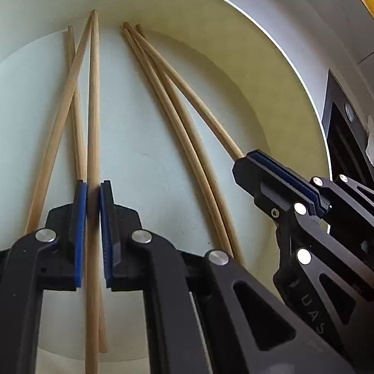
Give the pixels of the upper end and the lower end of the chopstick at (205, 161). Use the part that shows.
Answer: (155, 60) and (242, 266)
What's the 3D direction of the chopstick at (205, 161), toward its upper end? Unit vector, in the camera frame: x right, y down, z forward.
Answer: (-0.39, -0.91, -0.12)
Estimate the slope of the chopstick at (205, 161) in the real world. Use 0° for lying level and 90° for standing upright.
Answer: 0°.
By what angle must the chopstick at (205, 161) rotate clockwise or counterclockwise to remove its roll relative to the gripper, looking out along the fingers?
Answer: Turn it 25° clockwise.
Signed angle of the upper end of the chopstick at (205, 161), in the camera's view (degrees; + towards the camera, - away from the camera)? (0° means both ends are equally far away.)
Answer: 4
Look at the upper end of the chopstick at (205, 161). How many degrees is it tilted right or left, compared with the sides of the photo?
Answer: 23° left.
